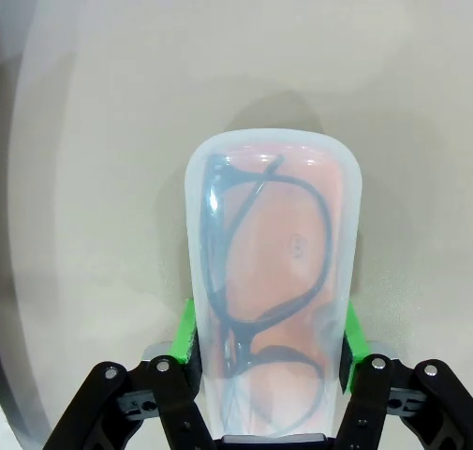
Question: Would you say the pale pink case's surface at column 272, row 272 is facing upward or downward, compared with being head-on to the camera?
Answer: down

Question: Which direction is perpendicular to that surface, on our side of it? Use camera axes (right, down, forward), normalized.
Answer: [-0.12, 0.23, -0.97]

